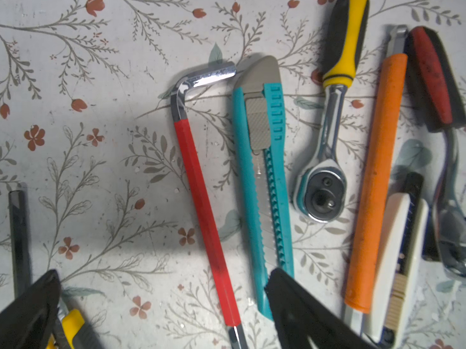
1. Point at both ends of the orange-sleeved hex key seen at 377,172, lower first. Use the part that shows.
354,309 and 402,24
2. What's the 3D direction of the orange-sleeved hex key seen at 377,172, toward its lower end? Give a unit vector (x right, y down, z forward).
(-0.22, 0.97, -0.08)
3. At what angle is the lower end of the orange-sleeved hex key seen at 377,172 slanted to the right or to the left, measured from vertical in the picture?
10 degrees left
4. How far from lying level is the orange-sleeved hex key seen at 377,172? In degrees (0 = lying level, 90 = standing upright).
0 degrees
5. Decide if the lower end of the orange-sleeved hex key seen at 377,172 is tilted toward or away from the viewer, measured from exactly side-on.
toward
